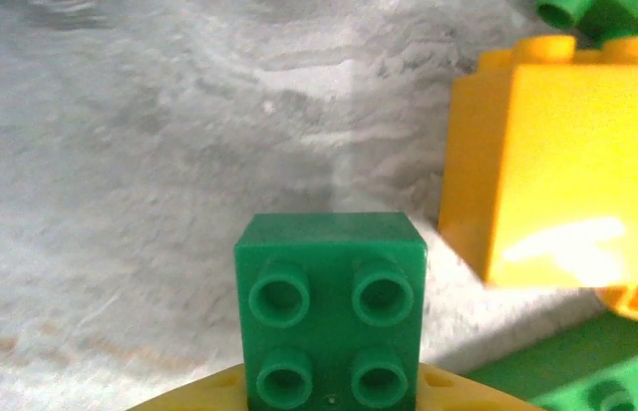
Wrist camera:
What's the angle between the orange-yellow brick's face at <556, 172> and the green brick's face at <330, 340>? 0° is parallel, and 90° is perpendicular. 5 deg
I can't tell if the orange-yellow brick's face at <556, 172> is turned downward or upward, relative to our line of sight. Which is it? downward
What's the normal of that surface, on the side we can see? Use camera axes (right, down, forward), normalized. x=-0.04, y=0.22, z=-0.97
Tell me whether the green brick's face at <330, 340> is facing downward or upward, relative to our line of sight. downward
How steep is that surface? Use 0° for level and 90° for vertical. 4 deg
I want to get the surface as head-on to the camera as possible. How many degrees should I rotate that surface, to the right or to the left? turn it to the left by 3 deg
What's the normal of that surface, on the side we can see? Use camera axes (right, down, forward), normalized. x=0.02, y=0.16, z=-0.99
